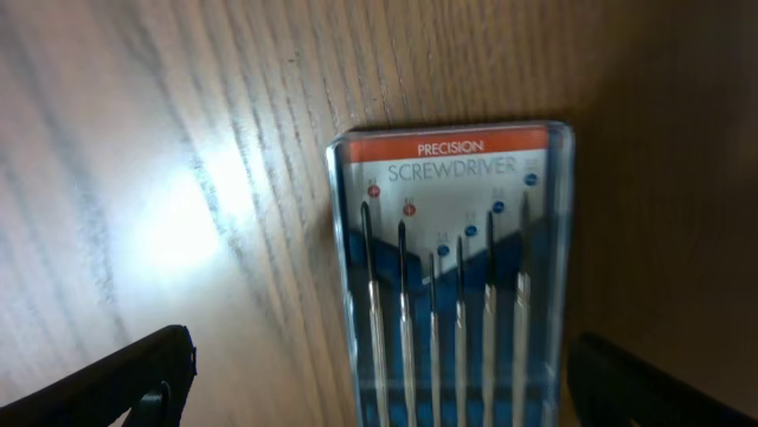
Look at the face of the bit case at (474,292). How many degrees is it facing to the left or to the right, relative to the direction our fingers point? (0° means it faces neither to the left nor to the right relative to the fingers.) 1 degree to the left
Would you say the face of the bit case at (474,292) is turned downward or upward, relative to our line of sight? downward
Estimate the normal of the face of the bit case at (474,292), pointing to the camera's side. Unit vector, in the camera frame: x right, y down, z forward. [-0.03, 0.23, -0.97]
